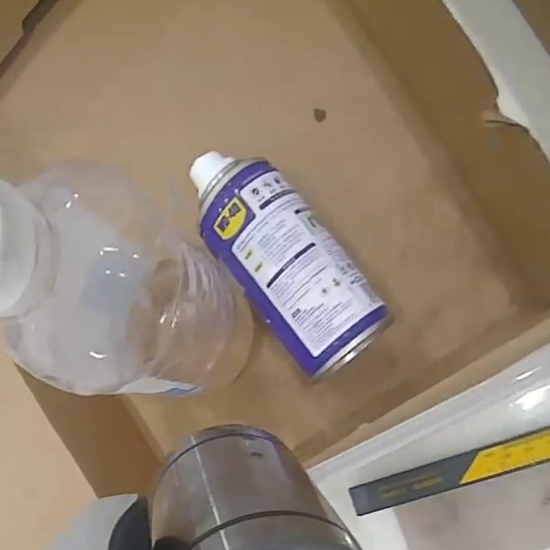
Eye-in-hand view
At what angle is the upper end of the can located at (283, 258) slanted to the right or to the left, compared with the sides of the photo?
left by 39°
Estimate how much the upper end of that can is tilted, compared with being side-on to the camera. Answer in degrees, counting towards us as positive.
-17
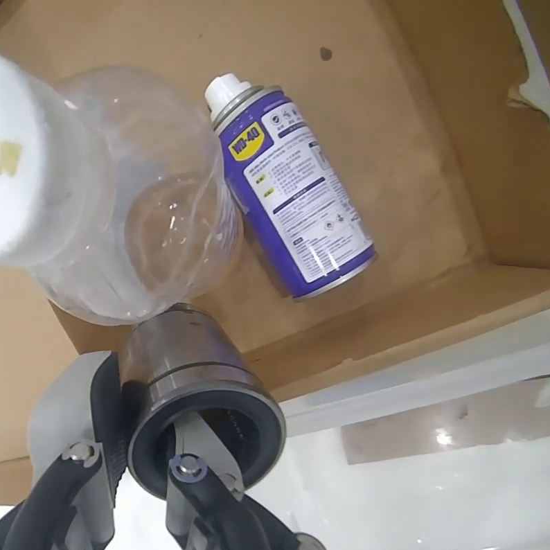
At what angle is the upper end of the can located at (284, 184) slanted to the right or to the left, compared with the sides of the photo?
left by 27°
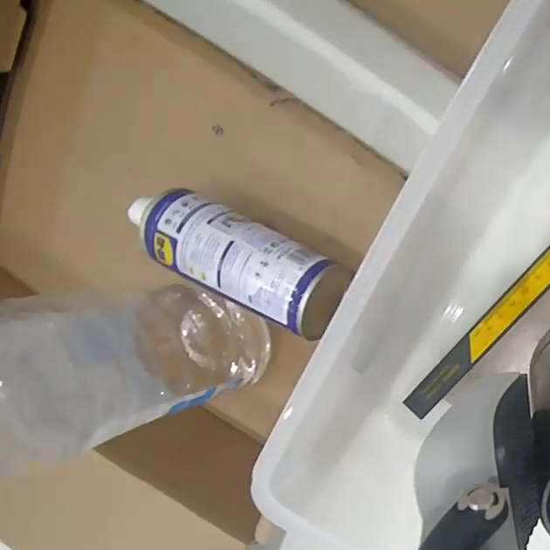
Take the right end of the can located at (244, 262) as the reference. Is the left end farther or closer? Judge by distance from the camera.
farther
